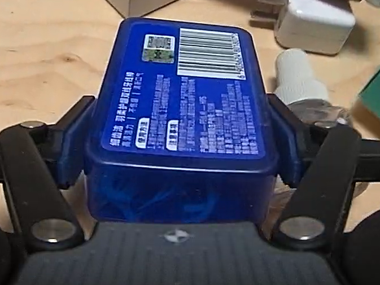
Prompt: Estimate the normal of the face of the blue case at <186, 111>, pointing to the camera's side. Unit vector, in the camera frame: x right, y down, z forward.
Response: [0.09, -0.69, -0.72]

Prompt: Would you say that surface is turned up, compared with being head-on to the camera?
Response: Yes.

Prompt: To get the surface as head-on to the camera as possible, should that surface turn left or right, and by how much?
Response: Turn it left by 7°.

